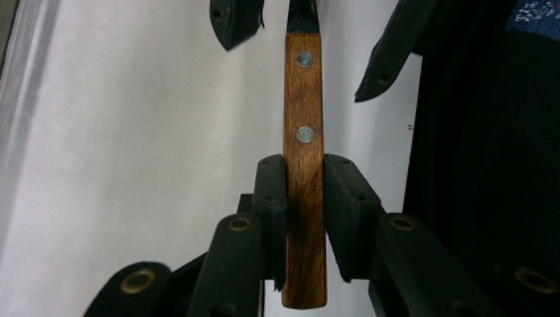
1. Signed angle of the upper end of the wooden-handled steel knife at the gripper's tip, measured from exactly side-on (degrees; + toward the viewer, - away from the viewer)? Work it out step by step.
Ends: upper (302, 0); lower (306, 308)
Axis, lower to upper (right, down, forward): [-0.01, -1.00, 0.05]
Result: -4
